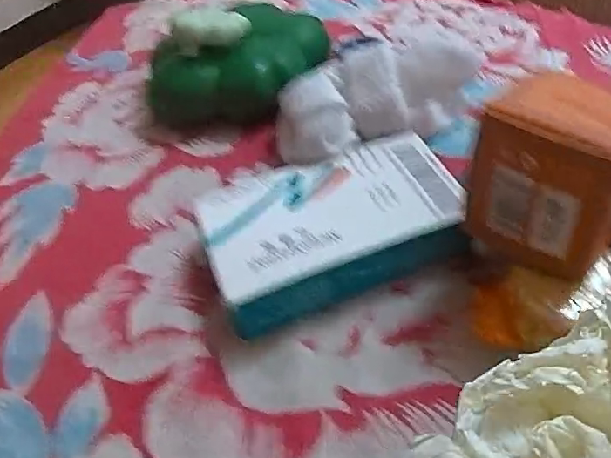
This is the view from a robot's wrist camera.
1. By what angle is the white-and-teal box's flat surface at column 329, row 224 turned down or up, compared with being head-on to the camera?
44° up
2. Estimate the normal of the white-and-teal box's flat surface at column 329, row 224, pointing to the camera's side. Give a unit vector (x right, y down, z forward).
[-0.07, -0.68, -0.73]
